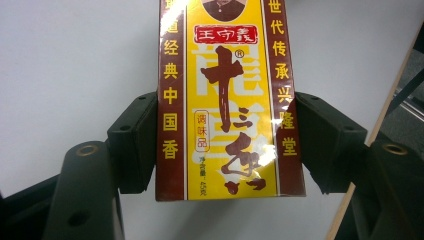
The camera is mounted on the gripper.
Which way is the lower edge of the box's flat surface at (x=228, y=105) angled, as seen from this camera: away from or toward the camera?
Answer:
Toward
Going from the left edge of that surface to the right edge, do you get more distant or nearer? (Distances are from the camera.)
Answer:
More distant
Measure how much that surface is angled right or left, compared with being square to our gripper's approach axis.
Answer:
5 deg right
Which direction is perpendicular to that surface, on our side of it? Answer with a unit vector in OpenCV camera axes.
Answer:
x=0.07, y=-0.21, z=-0.97
